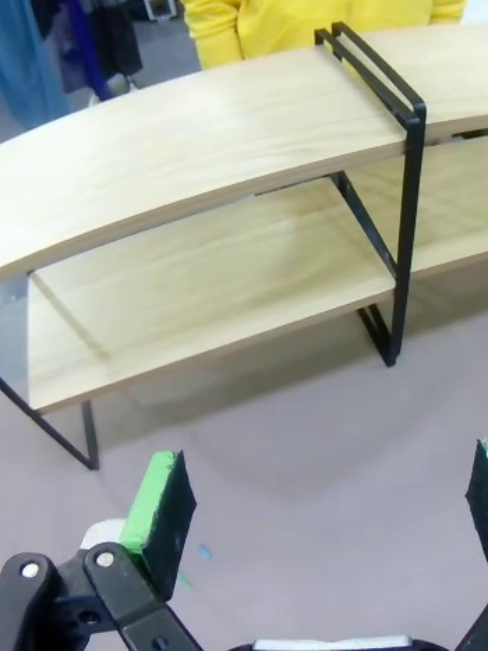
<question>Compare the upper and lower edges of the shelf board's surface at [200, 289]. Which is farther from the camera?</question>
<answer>The upper edge.</answer>
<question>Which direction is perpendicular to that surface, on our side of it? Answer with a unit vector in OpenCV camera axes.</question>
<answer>[-0.18, -0.58, -0.80]</answer>
